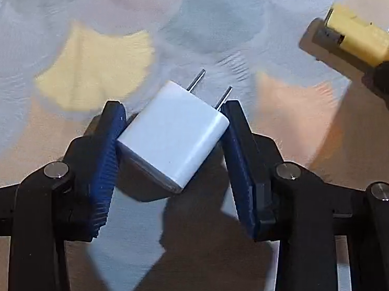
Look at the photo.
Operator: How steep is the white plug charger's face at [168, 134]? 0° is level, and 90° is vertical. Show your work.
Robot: Normal (right, down, forward): (0.07, -0.23, -0.97)
Up: (0.09, -0.25, -0.96)
Result: 2°.
